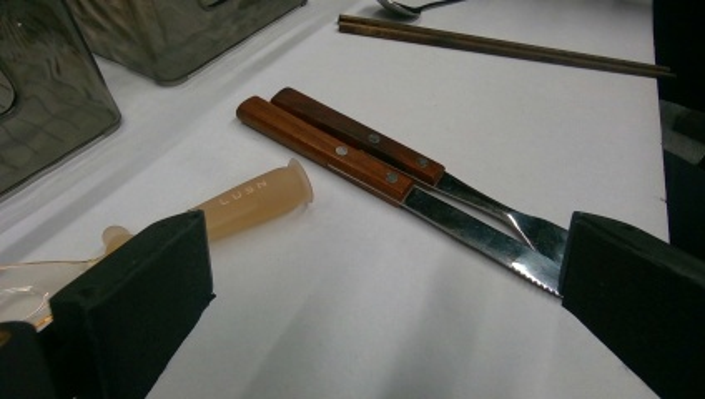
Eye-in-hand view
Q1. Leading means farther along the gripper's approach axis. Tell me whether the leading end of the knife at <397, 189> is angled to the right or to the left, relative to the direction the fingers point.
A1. Left.

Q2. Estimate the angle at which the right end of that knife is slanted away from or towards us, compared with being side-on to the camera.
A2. 11 deg towards.

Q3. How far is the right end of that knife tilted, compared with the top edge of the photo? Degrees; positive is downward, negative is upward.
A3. 29

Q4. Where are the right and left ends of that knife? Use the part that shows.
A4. <567, 284> and <241, 102>

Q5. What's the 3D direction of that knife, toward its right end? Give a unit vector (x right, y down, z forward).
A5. x=0.84, y=0.49, z=-0.24

